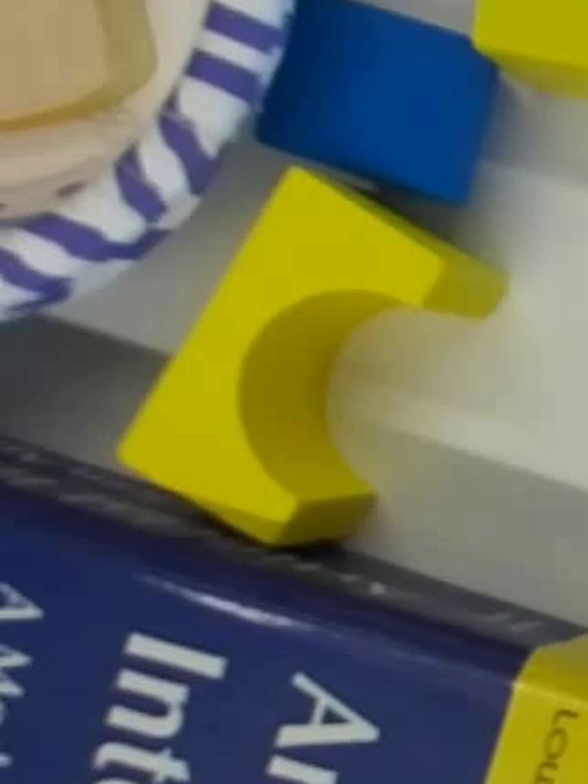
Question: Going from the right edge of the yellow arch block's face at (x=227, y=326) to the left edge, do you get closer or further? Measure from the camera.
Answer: further

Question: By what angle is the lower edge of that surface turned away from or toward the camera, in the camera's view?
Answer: toward the camera by 4 degrees

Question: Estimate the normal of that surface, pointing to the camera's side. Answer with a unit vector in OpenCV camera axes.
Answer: (-0.42, -0.03, -0.91)

